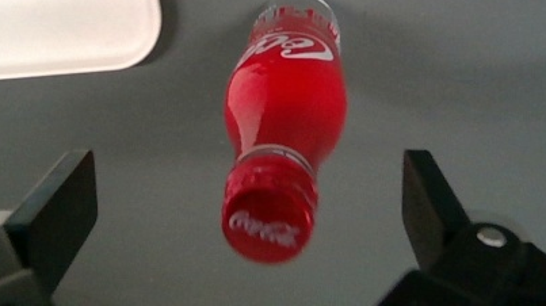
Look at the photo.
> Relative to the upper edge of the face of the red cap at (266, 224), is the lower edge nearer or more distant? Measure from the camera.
More distant
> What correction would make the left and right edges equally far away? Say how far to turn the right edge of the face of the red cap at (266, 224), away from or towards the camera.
Turn it away from the camera by 10 degrees
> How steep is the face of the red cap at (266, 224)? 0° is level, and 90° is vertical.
14 degrees
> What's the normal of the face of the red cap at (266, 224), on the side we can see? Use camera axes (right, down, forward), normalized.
(-0.15, 0.28, -0.95)
